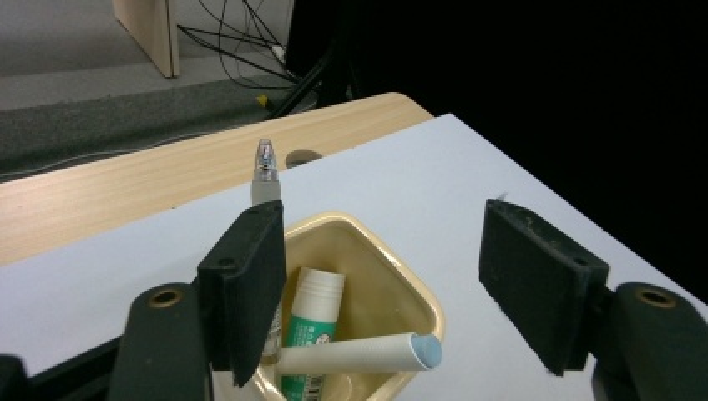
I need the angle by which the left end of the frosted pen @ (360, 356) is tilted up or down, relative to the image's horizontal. 4 deg down
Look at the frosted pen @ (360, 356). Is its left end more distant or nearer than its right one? more distant
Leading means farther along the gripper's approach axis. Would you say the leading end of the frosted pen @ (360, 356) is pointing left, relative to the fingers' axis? yes
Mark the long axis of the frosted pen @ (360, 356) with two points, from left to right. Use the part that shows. (278, 362) and (442, 350)
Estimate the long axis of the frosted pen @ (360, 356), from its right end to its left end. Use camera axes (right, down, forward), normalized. (-0.68, 0.33, 0.65)
